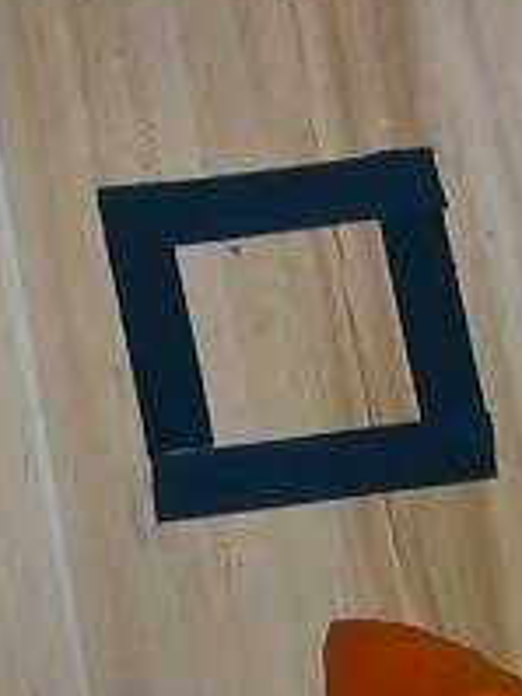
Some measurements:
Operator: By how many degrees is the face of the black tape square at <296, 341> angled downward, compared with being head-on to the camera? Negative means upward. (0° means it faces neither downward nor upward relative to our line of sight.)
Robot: -17
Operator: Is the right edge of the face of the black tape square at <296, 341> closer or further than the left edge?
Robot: further
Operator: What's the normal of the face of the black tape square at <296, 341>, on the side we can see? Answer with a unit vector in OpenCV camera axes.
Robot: (0.28, -0.28, -0.92)
